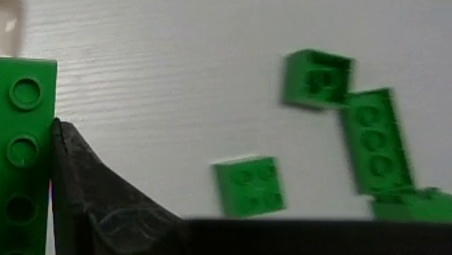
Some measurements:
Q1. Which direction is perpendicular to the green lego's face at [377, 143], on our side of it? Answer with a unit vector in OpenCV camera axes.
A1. x=0.37, y=-0.02, z=-0.93

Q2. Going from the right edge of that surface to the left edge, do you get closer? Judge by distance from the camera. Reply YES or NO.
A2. YES

